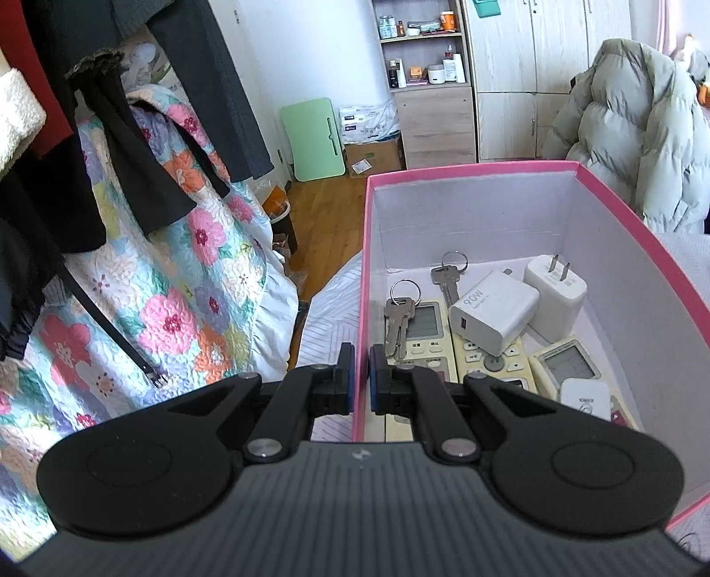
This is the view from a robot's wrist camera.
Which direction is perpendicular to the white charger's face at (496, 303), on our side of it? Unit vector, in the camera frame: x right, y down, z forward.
x=-0.18, y=-0.71, z=-0.68
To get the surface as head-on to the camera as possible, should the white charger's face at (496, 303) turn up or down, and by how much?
turn it down by 43 degrees
